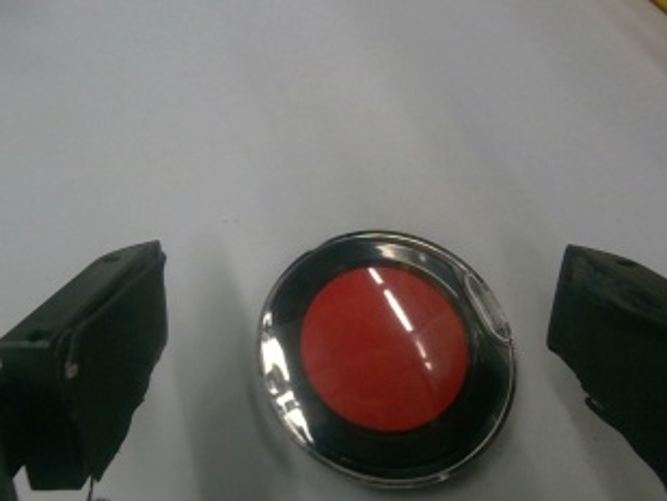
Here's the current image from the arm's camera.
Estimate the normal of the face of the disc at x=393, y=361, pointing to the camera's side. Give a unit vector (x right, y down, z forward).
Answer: (0.03, -0.46, -0.89)
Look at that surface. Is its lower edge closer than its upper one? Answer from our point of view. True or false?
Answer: True
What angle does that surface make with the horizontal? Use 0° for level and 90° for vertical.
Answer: 2°
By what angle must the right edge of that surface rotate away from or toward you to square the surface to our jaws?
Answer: Turn it away from me by 1°
